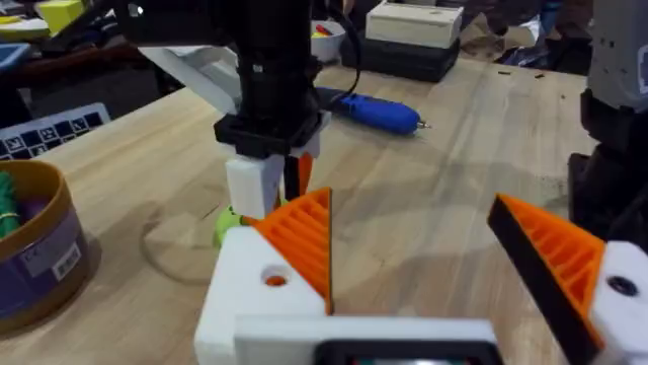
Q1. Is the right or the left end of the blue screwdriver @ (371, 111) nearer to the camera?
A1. the right end

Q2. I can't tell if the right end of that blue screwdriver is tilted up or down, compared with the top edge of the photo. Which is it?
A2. down

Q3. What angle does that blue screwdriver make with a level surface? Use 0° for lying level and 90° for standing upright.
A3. 2°

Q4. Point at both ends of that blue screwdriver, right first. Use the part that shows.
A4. (429, 126) and (315, 97)

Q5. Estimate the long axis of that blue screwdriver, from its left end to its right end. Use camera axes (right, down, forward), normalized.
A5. x=0.79, y=0.32, z=-0.53

